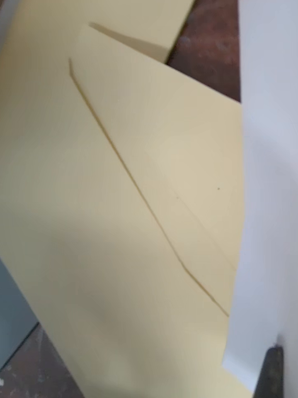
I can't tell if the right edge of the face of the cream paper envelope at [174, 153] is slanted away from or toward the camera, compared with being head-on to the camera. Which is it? toward the camera
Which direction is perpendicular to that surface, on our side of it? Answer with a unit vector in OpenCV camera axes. (-0.68, 0.04, -0.73)
